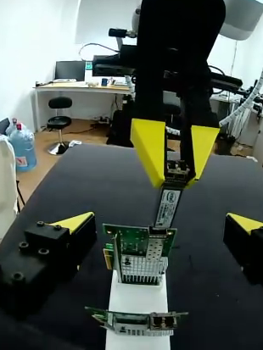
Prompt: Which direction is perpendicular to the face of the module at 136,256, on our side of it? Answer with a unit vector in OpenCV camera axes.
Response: x=-0.12, y=0.51, z=-0.85

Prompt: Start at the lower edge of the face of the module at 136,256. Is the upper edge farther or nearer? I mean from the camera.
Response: nearer

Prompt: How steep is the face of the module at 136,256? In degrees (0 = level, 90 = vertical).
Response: 86°

